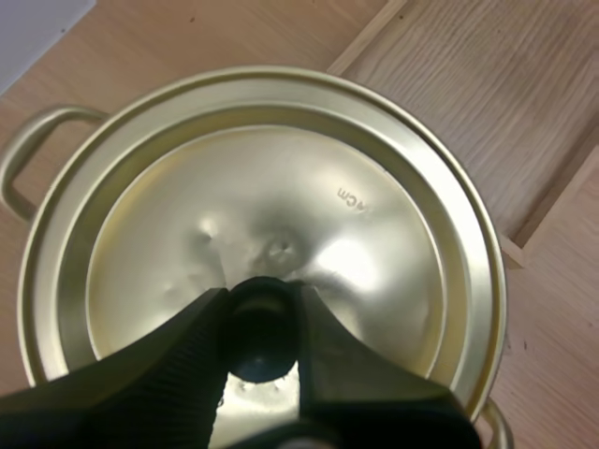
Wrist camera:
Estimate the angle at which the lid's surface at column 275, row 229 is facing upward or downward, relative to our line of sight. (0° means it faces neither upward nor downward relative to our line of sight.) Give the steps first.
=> Normal (right, down, forward): x=0.00, y=0.04, z=-1.00
Result: Downward by 3 degrees.
